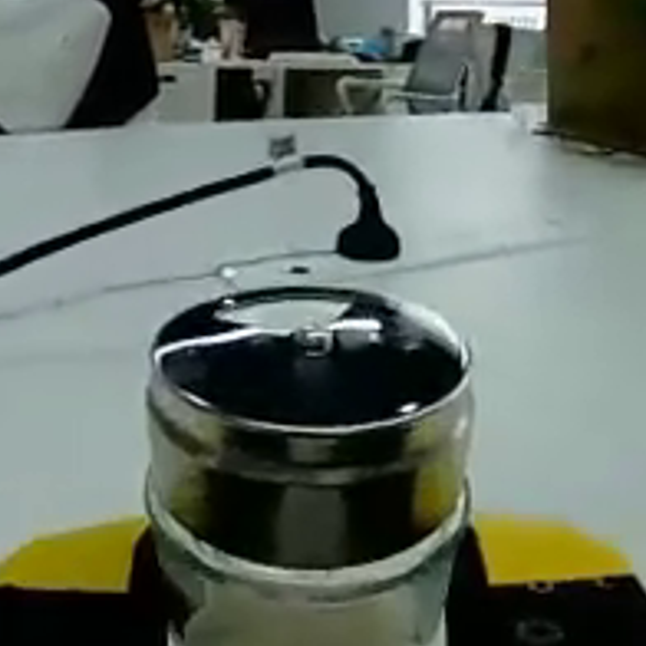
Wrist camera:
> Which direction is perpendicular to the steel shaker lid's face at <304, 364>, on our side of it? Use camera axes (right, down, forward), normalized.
x=0.03, y=-0.87, z=-0.49
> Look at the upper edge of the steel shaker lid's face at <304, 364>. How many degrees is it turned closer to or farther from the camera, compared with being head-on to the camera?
Farther from the camera by 57 degrees.
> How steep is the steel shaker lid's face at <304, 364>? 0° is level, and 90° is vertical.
5 degrees.
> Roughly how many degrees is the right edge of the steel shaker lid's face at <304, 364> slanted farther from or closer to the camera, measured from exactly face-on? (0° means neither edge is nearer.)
Farther from the camera by 2 degrees.
